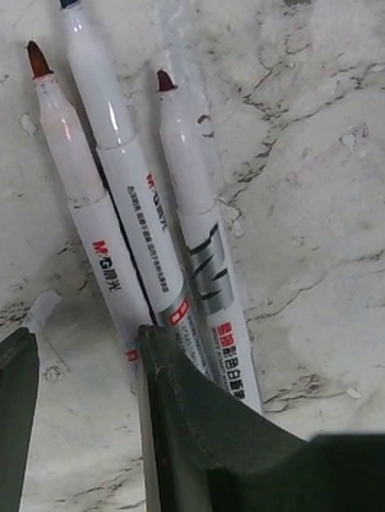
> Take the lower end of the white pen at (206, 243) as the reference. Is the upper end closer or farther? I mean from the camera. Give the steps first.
Ends: upper (163, 70); lower (248, 415)
Axis, lower to upper (right, down, forward): [-0.22, -0.83, -0.52]
Result: closer
